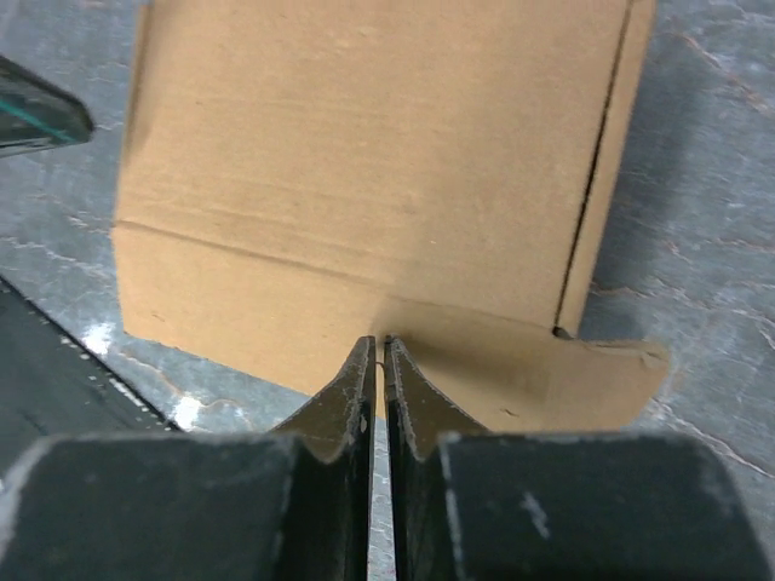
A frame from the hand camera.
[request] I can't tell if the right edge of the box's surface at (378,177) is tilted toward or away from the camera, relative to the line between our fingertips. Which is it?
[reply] Toward
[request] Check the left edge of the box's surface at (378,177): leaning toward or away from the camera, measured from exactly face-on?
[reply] Away
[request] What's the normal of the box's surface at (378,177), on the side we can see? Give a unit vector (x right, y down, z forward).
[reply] x=-0.37, y=0.03, z=-0.93
